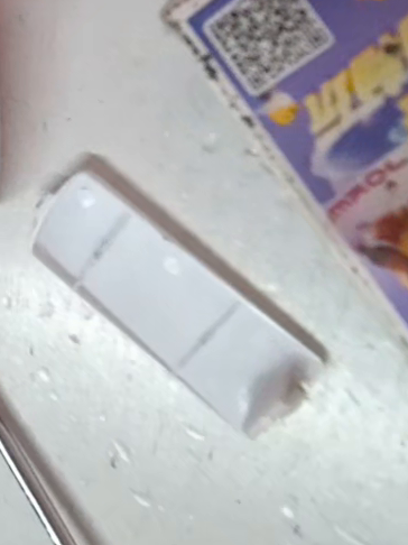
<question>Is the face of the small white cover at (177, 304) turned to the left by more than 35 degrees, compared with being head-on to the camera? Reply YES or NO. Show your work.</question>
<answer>Normal (right, down, forward): (-0.27, 0.39, -0.88)
Result: NO</answer>
